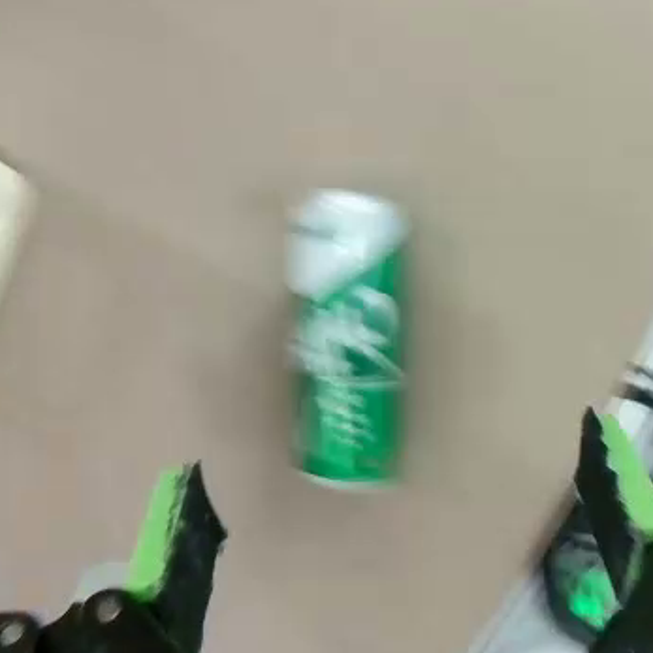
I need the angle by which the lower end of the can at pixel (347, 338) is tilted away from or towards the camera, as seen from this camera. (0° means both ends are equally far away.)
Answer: away from the camera by 7 degrees
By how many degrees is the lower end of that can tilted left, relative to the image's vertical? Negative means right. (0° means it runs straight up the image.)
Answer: -1
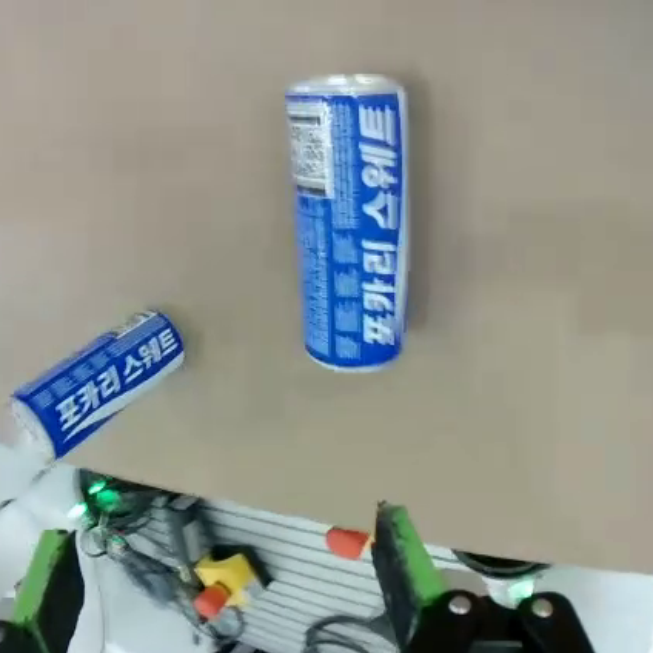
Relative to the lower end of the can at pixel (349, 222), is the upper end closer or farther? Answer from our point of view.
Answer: closer
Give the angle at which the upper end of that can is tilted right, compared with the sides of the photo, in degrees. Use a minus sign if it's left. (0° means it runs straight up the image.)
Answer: -1
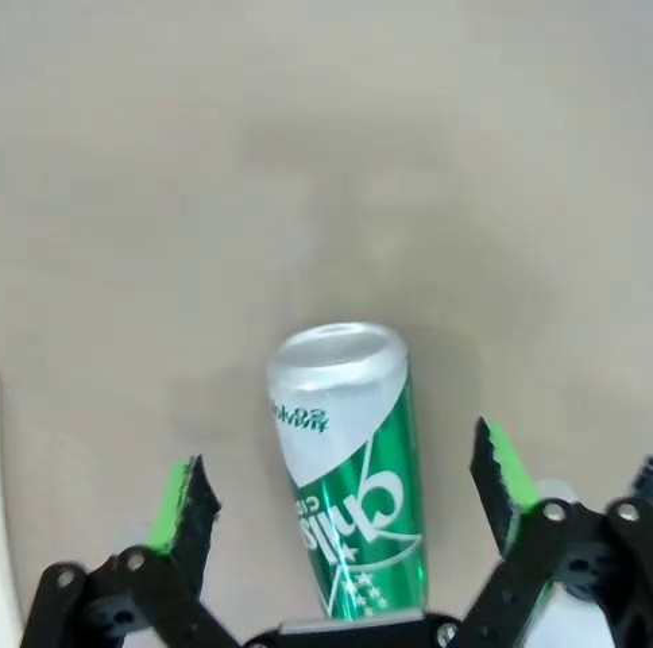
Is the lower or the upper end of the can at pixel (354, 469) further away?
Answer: the lower end
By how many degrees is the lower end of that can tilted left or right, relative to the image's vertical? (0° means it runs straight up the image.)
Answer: right by 9 degrees
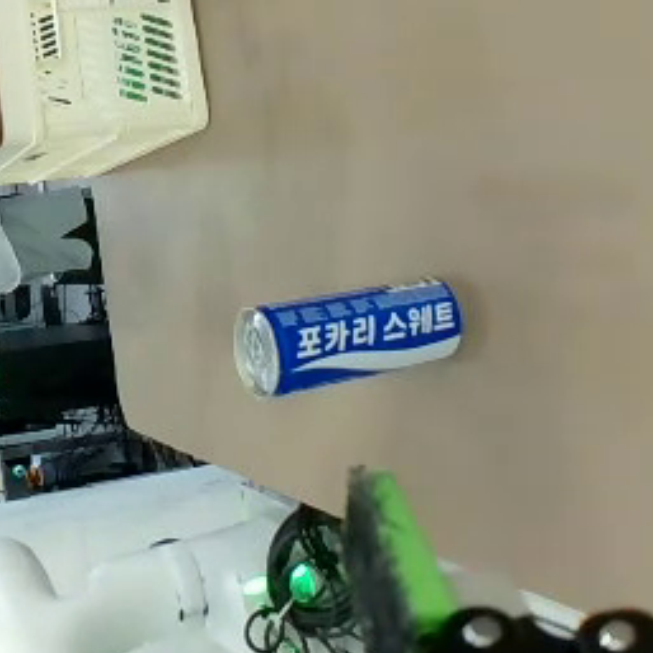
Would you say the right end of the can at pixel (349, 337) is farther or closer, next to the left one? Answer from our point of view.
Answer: farther
